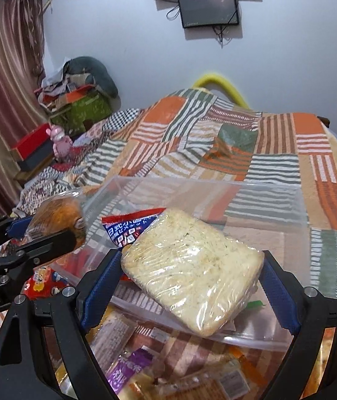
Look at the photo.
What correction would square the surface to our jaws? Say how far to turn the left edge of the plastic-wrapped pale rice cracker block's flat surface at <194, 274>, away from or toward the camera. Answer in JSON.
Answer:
{"turn": "toward", "degrees": 8}
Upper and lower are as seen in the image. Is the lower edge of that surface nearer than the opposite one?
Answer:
yes
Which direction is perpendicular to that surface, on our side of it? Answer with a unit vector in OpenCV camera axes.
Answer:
x=-0.21, y=-0.66, z=-0.72
